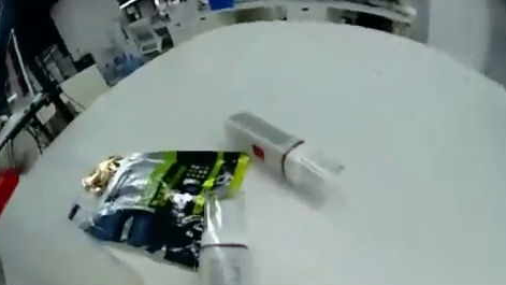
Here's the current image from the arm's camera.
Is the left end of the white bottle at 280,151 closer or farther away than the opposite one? farther away
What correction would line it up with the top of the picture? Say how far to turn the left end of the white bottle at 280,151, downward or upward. turn it downward by 33°
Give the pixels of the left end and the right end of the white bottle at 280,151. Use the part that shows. 227,119 and 331,187
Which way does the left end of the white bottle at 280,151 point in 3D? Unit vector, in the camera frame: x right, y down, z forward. (-0.64, -0.42, 0.64)
